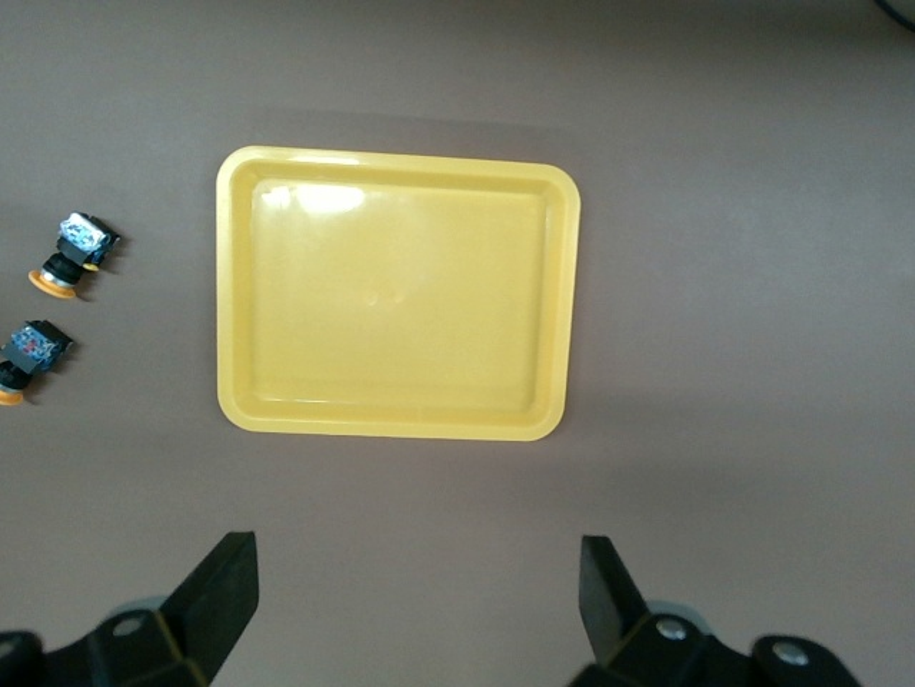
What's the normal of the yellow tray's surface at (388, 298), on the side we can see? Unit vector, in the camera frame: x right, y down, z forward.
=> [0.05, 0.14, -0.99]
